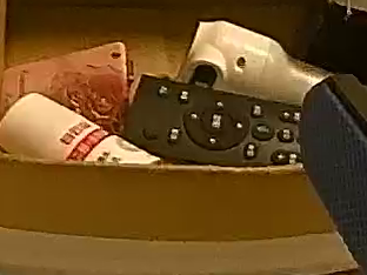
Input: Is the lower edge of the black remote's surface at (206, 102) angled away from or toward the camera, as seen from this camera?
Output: toward the camera
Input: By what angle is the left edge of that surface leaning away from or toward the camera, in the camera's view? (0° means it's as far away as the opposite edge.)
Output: 13 deg toward the camera
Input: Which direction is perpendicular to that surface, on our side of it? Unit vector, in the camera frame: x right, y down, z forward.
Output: [0.16, -0.60, -0.79]
